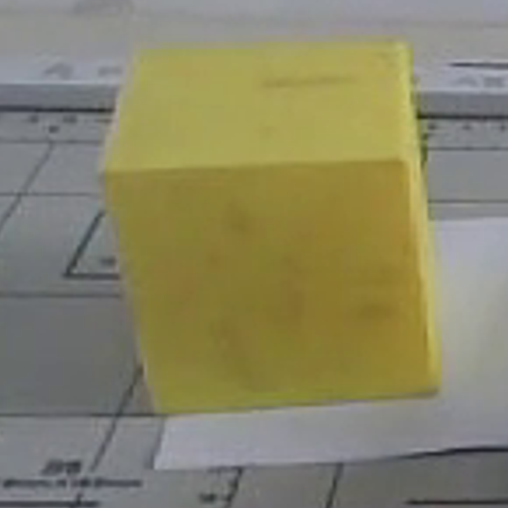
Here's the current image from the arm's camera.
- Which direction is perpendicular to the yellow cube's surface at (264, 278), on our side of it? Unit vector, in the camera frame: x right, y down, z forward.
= (-0.06, 0.51, -0.86)
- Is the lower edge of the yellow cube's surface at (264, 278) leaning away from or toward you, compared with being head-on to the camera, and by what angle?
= 31 degrees away from me.
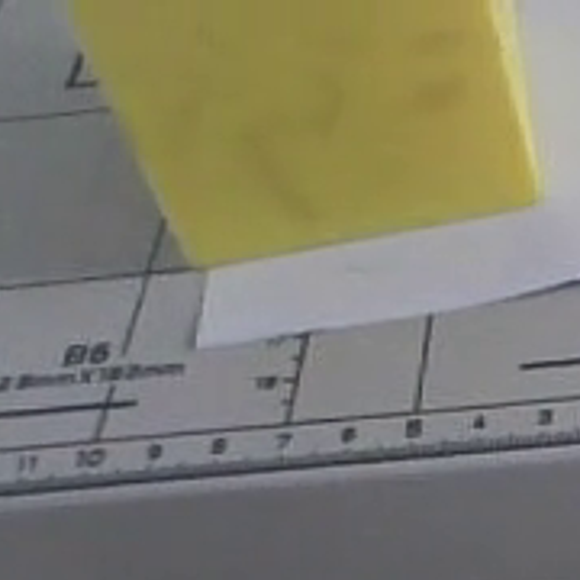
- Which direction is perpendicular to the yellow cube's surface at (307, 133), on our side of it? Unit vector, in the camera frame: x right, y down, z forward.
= (-0.02, 0.64, -0.77)
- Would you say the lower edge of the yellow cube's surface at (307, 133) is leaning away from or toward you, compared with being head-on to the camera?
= Away from me.
